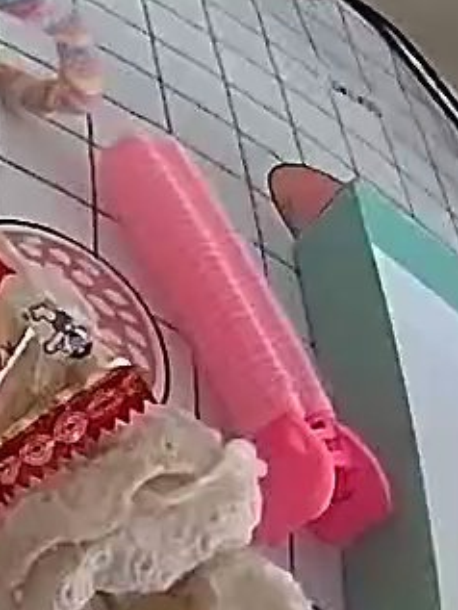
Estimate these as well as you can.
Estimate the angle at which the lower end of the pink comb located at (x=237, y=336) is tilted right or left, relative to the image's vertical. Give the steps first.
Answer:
Ends: lower (x=342, y=546); upper (x=111, y=137)
Result: 29 deg right
